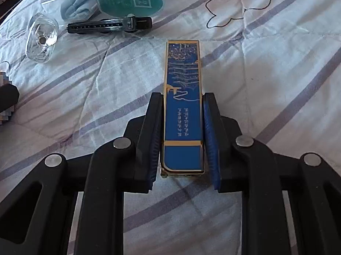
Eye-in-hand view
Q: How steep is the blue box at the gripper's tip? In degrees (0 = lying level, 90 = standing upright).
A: 1 degree
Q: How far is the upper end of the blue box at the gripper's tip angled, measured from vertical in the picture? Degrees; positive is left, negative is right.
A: -1
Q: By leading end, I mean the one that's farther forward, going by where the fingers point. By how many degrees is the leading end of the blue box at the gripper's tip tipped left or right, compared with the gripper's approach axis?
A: 1 degree right
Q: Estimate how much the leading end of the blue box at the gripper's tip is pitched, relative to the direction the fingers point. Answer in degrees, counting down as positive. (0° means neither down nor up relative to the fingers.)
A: -29
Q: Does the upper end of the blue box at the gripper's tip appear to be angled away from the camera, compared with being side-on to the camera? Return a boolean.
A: true
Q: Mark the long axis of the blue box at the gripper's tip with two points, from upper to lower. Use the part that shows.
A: (183, 40) and (182, 176)
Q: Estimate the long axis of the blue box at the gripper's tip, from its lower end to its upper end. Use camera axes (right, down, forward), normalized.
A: x=0.04, y=-0.91, z=0.42
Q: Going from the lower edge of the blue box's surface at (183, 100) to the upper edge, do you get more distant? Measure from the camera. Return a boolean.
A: true
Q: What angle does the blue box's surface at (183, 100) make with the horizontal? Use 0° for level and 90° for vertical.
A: 10 degrees
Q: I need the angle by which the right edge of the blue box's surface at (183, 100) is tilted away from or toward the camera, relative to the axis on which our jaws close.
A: 1 degree toward the camera
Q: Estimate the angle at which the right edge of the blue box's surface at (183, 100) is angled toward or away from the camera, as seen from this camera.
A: 1 degree toward the camera
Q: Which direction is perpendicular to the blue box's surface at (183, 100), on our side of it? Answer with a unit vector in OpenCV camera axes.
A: x=-0.06, y=-0.43, z=-0.90
